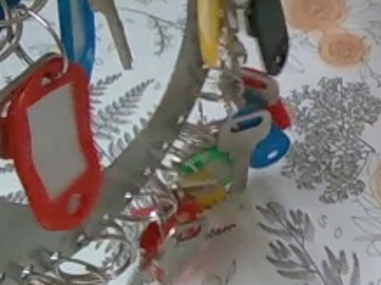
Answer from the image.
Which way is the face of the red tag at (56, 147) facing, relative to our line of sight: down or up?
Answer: down
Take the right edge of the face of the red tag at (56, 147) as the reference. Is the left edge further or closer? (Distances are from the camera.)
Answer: closer
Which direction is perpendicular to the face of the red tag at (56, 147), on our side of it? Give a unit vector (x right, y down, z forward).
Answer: (0.82, 0.26, -0.52)
